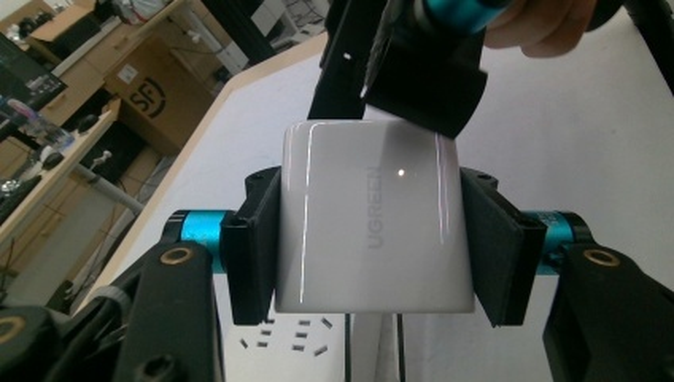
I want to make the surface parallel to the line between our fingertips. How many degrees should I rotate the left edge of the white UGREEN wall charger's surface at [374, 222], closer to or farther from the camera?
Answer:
Turn it closer to the camera by 3°
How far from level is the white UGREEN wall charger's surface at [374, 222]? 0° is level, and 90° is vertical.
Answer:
35°
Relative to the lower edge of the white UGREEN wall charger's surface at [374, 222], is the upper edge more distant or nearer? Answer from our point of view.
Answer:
More distant
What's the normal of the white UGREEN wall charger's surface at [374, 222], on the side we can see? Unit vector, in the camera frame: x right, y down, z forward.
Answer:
x=-0.06, y=-0.34, z=-0.94
